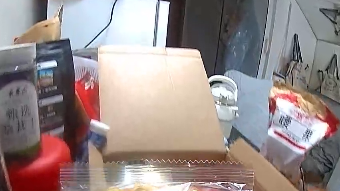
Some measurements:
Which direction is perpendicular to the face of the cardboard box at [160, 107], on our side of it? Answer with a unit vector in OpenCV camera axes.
[0.30, -0.55, -0.78]

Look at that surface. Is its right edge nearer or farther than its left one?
farther

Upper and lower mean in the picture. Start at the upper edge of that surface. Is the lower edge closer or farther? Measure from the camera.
closer

